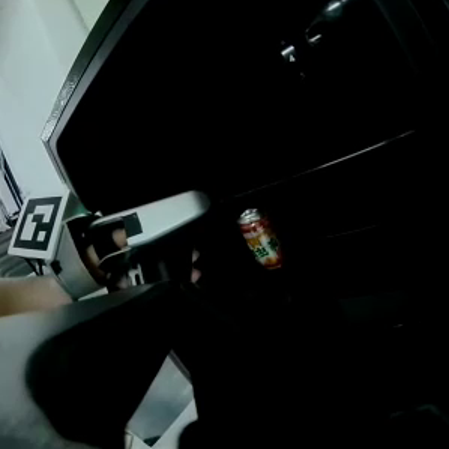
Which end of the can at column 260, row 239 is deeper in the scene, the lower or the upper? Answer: lower
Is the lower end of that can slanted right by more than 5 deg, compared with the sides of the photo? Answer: yes
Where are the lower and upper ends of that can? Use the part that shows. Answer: column 276, row 269 and column 244, row 210
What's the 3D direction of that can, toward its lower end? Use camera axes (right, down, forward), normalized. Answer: x=0.47, y=0.83, z=0.28
